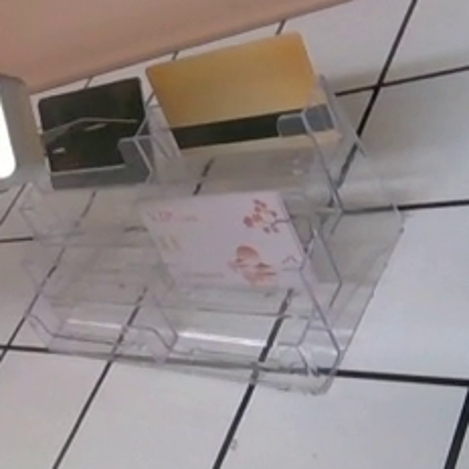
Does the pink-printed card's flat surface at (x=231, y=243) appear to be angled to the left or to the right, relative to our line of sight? to the left
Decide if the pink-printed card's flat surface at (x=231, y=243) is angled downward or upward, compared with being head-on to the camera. downward
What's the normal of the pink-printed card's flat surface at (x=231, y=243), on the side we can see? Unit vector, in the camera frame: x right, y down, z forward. x=-0.48, y=0.59, z=-0.65
